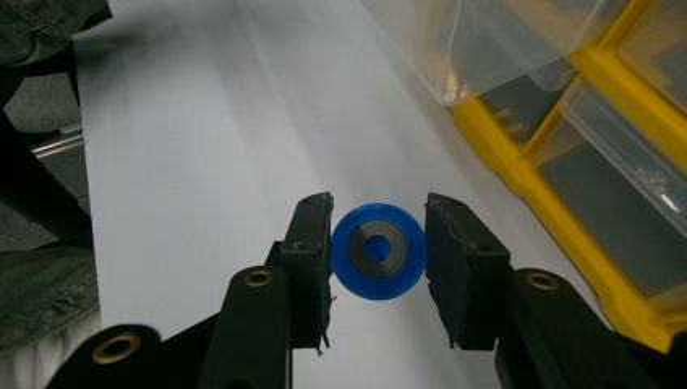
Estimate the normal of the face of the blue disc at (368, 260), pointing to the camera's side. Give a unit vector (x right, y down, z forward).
[-0.05, -0.18, -0.98]
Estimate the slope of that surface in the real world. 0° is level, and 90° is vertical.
15°
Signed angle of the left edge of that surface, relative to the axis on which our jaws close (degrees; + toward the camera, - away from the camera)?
-3
